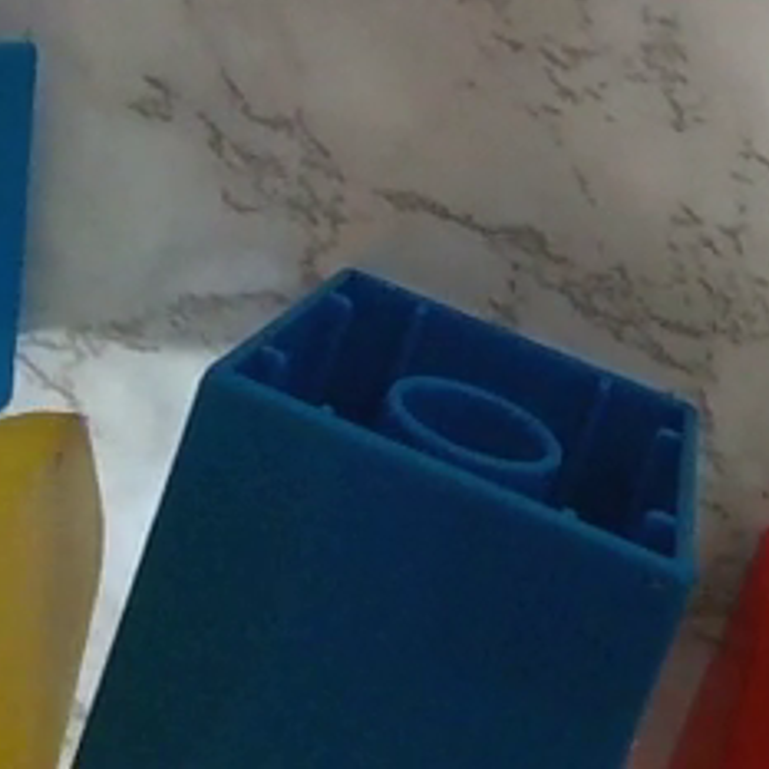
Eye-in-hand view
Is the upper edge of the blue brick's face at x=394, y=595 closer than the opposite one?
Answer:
yes
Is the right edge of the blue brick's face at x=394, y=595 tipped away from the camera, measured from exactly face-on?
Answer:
no
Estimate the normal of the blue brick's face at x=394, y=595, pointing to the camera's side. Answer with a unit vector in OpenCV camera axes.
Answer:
x=-0.25, y=0.27, z=-0.93
